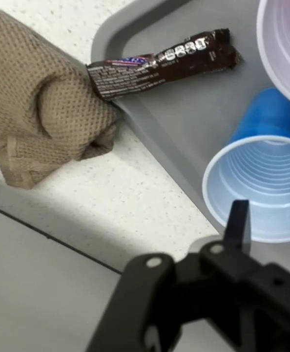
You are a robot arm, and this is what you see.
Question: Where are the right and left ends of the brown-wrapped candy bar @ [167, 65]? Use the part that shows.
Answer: [236, 43] and [93, 88]

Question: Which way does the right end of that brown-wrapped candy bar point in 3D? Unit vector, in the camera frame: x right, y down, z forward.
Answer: [0.88, -0.28, -0.39]

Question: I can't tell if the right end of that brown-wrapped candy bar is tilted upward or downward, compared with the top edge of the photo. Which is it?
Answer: up

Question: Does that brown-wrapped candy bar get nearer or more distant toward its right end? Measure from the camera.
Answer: nearer

